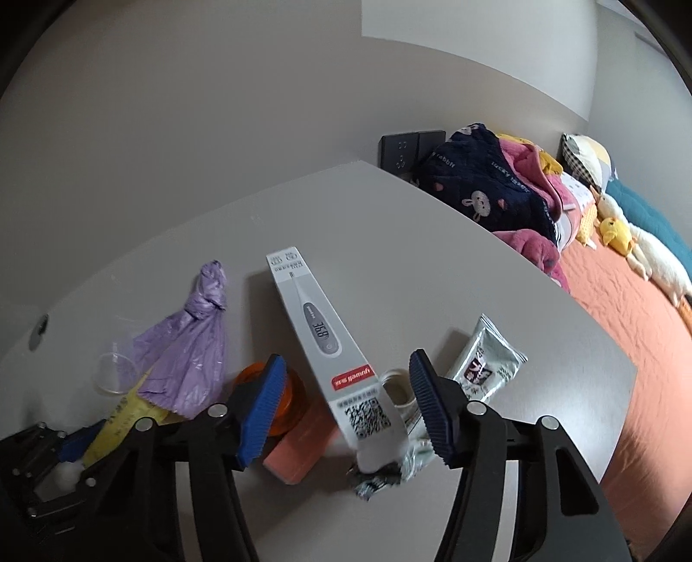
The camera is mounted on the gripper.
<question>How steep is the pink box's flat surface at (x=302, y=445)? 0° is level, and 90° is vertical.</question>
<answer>1 degree</answer>
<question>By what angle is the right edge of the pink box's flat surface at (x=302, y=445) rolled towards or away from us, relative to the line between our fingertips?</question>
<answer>Towards by 2 degrees</answer>
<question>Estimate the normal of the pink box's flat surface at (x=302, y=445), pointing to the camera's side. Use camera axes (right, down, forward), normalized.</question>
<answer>[-0.03, -0.68, -0.73]</answer>
